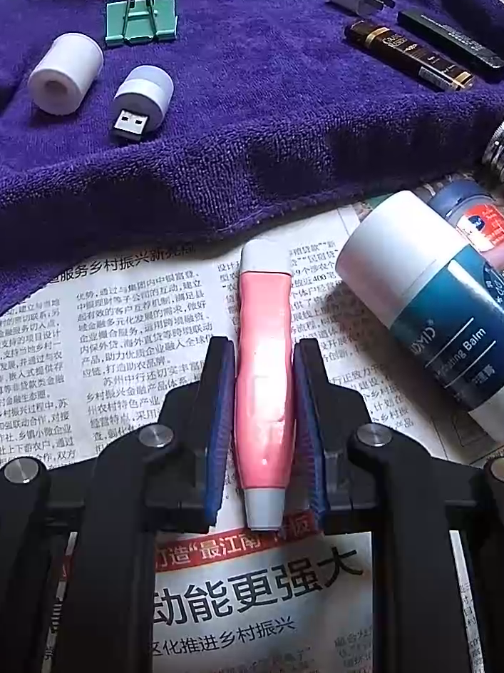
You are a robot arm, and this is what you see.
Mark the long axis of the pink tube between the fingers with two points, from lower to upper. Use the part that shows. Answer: (265, 530) and (263, 238)
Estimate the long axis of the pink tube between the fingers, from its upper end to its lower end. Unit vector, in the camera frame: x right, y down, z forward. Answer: [-0.01, 0.93, -0.37]
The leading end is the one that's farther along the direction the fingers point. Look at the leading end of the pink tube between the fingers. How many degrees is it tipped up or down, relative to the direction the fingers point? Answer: 41 degrees up.
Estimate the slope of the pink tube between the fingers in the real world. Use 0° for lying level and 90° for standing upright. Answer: 2 degrees.
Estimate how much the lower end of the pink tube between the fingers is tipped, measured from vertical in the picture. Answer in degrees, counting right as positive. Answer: 0
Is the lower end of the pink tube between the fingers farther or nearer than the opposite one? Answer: Nearer.
